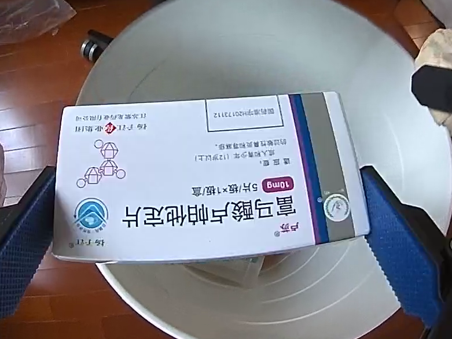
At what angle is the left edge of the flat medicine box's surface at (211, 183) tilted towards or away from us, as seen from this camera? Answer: towards by 1 degree
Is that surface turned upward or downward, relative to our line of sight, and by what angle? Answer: up by 15 degrees
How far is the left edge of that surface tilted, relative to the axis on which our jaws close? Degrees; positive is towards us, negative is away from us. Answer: 0
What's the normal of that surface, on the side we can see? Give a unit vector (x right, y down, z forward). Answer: x=0.06, y=-0.29, z=-0.96
